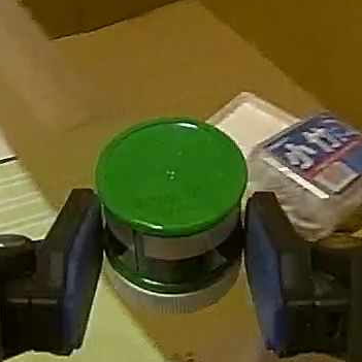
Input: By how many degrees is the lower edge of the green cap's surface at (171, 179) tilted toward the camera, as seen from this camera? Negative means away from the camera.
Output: 40
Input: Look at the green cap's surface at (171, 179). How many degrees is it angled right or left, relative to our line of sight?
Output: 3° left
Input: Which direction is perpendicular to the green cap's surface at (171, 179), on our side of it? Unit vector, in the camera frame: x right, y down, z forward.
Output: x=-0.03, y=-0.64, z=-0.77
